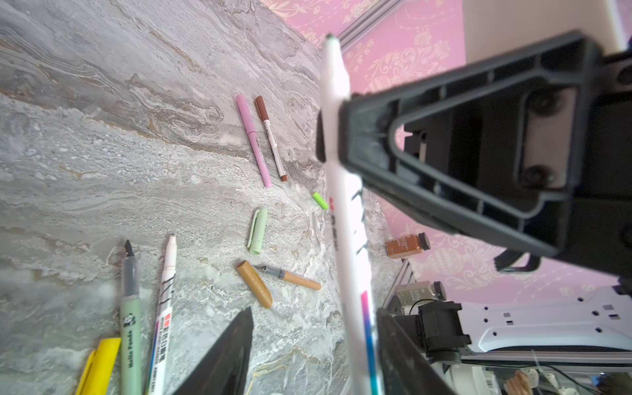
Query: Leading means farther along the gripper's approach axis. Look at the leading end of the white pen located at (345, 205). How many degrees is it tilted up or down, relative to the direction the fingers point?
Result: 72 degrees up.
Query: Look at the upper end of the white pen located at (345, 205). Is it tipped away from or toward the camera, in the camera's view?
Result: Toward the camera.
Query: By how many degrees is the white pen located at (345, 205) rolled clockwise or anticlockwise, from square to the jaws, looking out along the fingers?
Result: 9 degrees anticlockwise.
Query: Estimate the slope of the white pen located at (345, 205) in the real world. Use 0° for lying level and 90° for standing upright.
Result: 17 degrees.
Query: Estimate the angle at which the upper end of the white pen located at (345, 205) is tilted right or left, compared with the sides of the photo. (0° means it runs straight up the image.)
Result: 7 degrees left.
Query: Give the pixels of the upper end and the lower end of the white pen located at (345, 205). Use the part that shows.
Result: (323, 35) and (369, 394)
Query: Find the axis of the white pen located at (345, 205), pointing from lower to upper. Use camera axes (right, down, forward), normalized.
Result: (-0.15, -0.98, -0.16)
